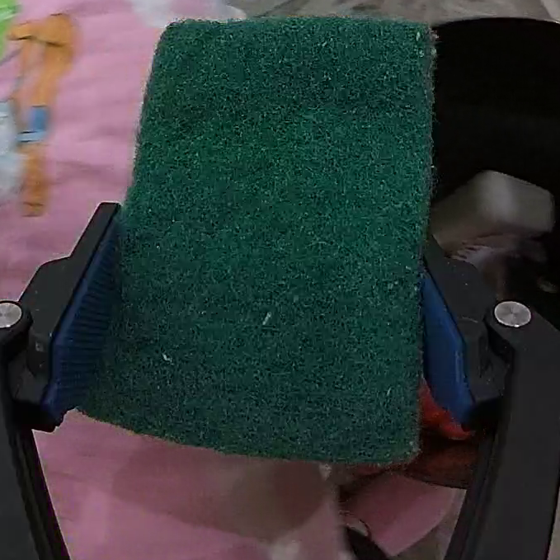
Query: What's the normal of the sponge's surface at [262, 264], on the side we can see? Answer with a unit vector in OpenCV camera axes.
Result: (-0.18, -0.14, -0.97)
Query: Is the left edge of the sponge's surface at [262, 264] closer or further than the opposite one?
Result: further
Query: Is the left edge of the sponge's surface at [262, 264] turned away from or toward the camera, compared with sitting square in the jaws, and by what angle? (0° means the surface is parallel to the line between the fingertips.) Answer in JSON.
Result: {"direction": "away", "degrees": 14}
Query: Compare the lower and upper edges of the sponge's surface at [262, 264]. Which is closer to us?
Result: the lower edge
